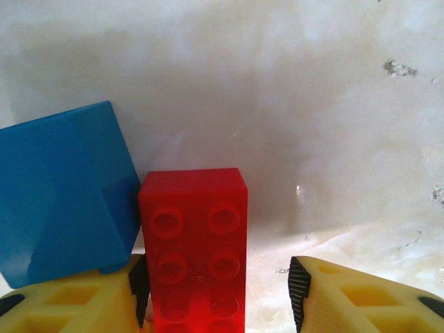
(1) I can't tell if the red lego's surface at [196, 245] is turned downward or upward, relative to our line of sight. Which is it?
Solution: Downward
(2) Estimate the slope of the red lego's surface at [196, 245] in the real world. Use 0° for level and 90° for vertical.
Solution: 3°
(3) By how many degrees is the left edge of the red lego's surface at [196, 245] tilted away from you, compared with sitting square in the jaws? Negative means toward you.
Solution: -4
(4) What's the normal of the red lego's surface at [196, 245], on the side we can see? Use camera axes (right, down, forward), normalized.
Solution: (0.08, 0.28, -0.96)
